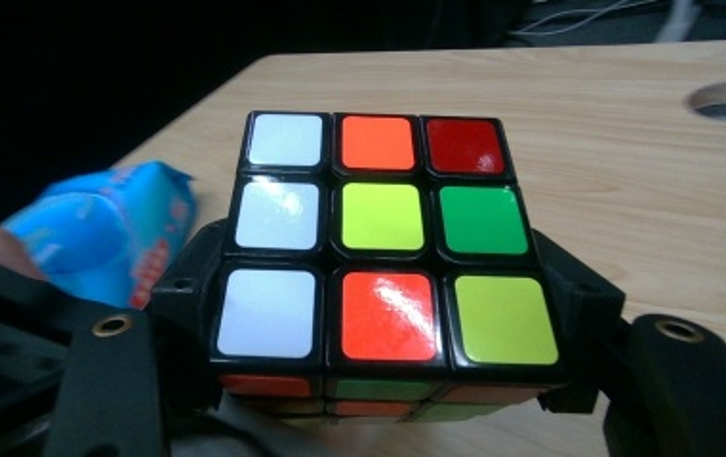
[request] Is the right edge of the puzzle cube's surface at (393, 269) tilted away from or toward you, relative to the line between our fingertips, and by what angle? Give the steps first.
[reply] Normal (right, down, forward): x=0.08, y=-0.53, z=-0.84
Line between the fingertips: x=0.99, y=0.01, z=0.10
Result: 1° toward
